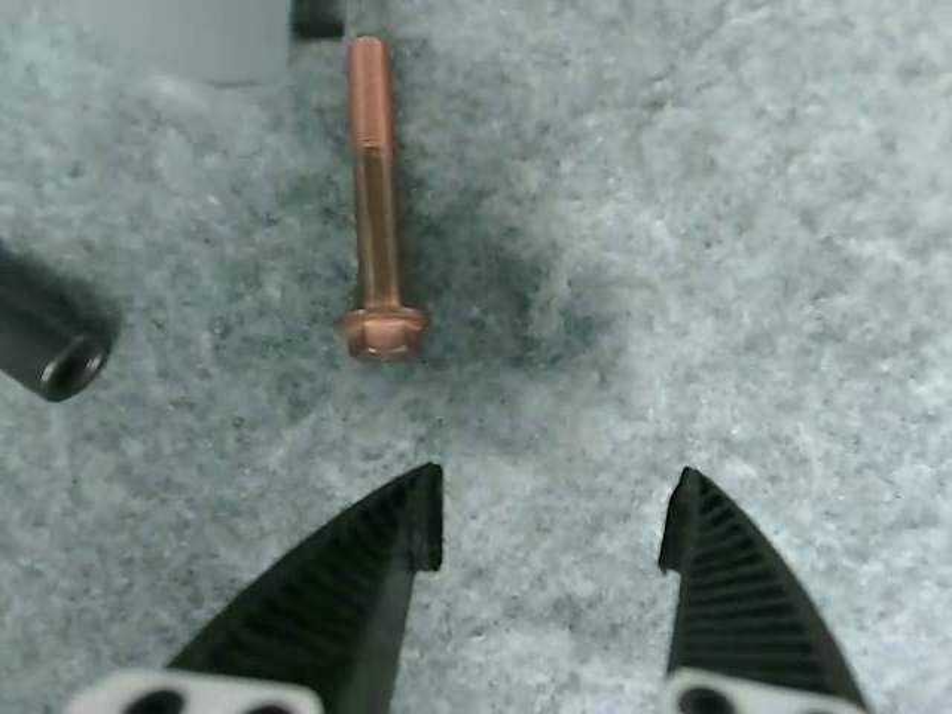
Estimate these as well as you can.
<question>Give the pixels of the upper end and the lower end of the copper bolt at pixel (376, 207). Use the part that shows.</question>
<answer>(367, 36) and (384, 359)</answer>
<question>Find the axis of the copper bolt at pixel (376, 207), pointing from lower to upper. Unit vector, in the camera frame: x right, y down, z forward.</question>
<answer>(-0.07, -0.99, 0.13)</answer>
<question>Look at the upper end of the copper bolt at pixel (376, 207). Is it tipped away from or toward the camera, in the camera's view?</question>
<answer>Away from the camera</answer>
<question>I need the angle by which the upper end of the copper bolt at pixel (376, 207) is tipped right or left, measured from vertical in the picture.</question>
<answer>Left by 3°</answer>
